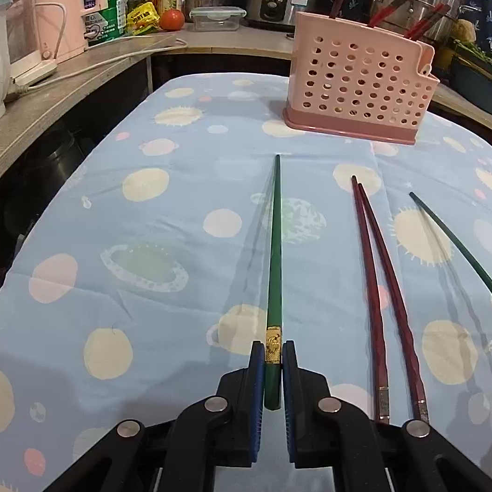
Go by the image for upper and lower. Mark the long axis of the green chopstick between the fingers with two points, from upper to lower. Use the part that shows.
(277, 155) and (272, 410)
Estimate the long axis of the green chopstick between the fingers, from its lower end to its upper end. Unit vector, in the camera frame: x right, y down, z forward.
(0.09, -0.59, 0.80)
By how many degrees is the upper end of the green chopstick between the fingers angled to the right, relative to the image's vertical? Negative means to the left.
1
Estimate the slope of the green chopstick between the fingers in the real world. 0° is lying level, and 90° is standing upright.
15 degrees
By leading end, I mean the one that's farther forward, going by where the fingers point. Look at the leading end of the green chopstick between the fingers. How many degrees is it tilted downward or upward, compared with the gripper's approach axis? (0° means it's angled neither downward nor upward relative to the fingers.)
Up by 27 degrees
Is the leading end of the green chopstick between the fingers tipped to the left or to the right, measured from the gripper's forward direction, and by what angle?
Right by 2 degrees
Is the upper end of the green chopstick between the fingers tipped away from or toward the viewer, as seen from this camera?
Away
